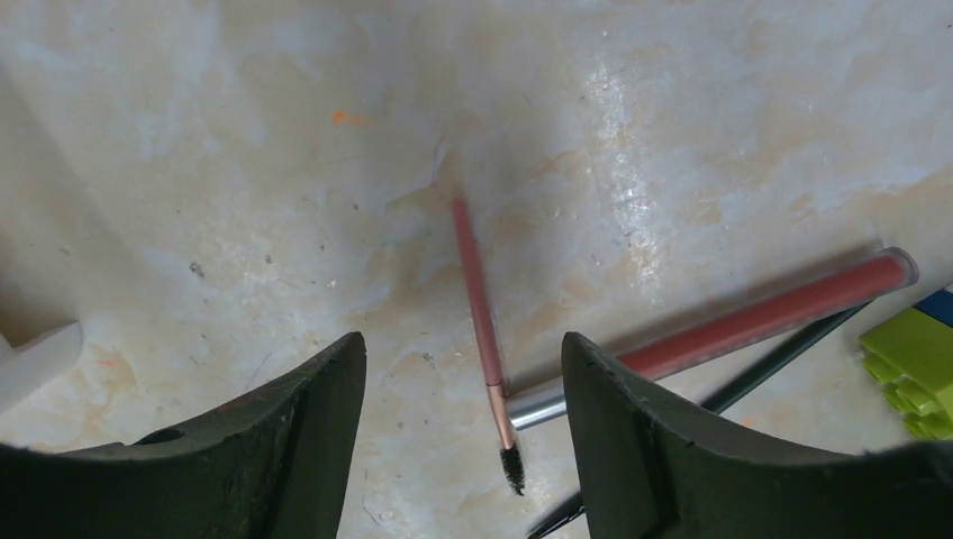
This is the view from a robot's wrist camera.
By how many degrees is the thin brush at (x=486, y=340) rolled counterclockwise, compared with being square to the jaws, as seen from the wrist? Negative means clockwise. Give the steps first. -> Ends: upper (x=457, y=196); lower (x=518, y=495)
Axis, lower to upper (right, down, forward): (-0.18, -0.92, -0.34)
Fingers: (0.00, -0.76, 0.65)
Result: 13
